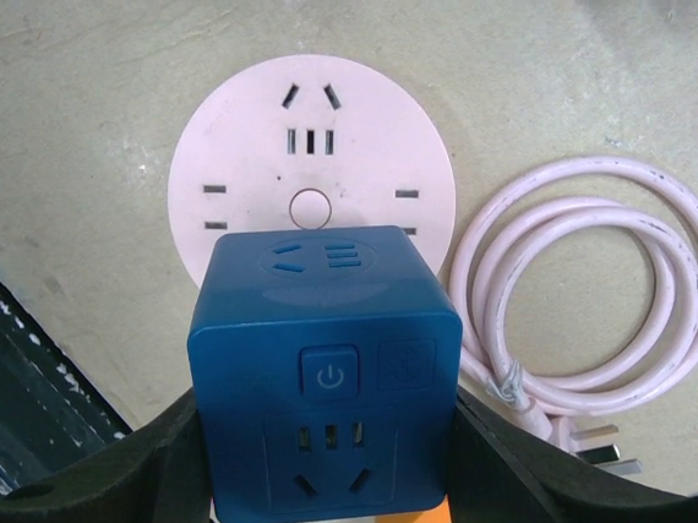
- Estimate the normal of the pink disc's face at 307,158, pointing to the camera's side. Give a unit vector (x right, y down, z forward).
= x=-0.02, y=0.22, z=-0.98
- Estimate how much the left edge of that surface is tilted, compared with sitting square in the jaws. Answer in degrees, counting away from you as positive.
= 2
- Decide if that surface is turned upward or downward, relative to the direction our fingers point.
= up
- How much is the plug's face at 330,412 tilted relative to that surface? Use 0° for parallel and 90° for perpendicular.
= 8°
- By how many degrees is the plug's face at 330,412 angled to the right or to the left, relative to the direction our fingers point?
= 5° right
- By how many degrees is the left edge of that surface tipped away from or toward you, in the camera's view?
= 4° toward
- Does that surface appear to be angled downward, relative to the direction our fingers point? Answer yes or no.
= no
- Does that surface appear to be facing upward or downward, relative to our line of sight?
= down
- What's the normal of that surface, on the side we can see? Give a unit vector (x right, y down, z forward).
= x=0.09, y=0.30, z=-0.95
